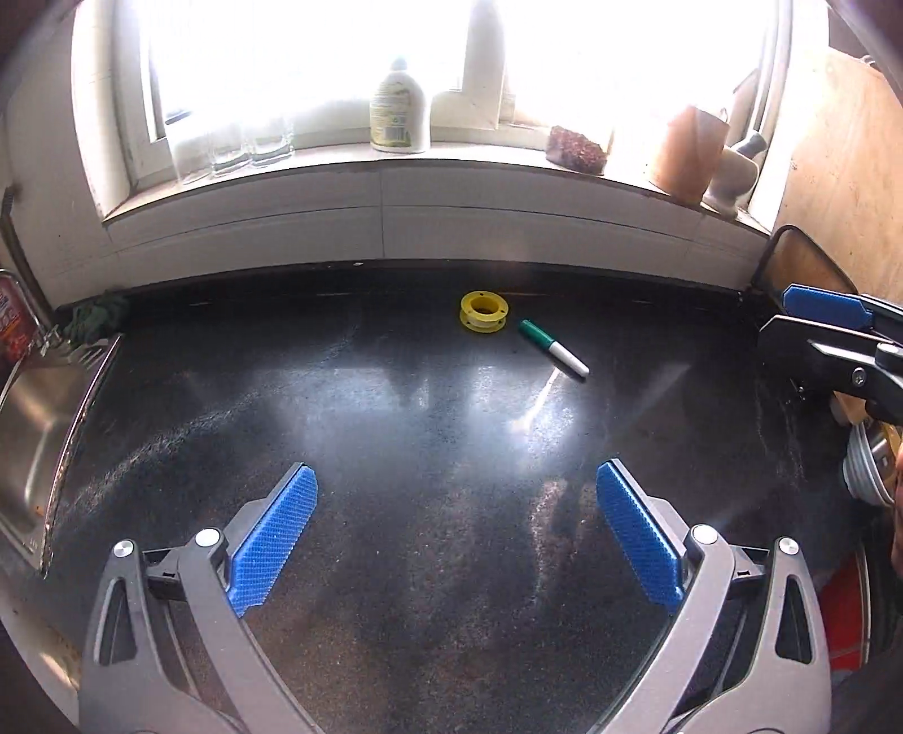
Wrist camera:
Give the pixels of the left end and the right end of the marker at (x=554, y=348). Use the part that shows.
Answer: (x=519, y=322) and (x=588, y=374)
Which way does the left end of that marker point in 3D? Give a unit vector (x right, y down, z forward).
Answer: [-0.67, -0.59, 0.45]
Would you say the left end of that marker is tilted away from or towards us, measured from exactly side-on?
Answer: Away.
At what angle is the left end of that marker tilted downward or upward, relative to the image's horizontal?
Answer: Up by 37 degrees.
